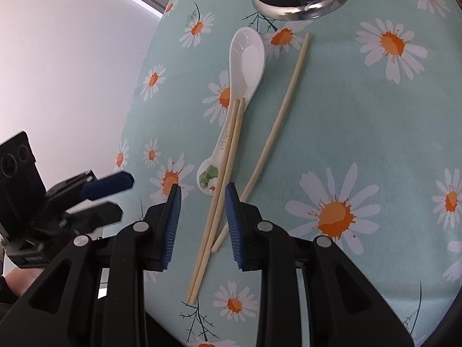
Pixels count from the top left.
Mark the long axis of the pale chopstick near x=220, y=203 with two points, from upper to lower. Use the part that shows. x=243, y=98 and x=191, y=304
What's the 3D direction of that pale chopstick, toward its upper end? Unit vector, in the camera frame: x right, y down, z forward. x=0.22, y=-0.97, z=-0.06
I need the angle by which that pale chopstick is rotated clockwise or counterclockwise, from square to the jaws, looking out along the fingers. 13° clockwise
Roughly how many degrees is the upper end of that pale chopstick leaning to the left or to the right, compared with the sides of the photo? 14° to the right
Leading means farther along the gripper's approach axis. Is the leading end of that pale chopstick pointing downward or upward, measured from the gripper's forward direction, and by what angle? 71° upward
